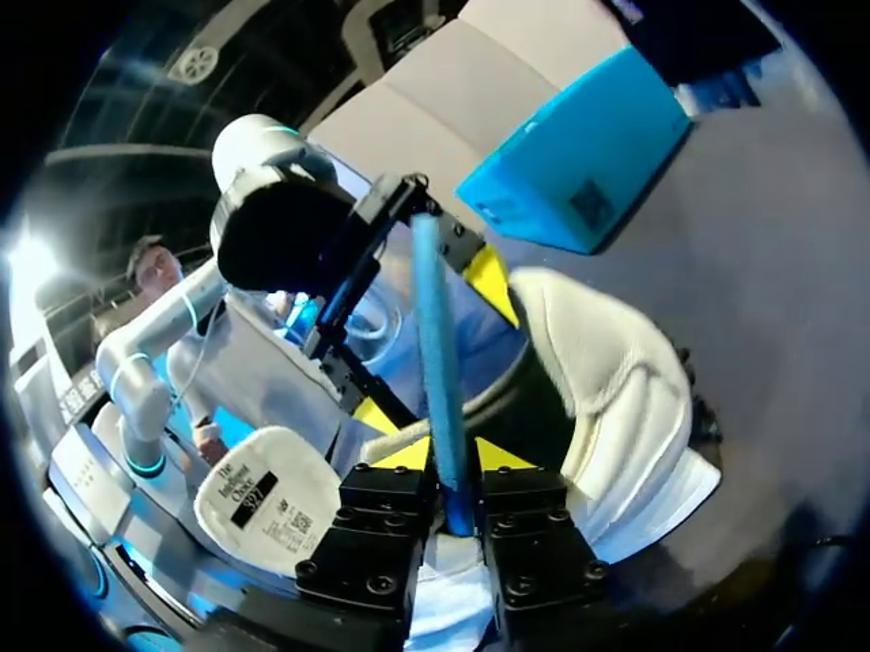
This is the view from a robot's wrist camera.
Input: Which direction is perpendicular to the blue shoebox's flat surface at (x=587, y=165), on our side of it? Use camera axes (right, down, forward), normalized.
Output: [0.07, 0.35, -0.93]
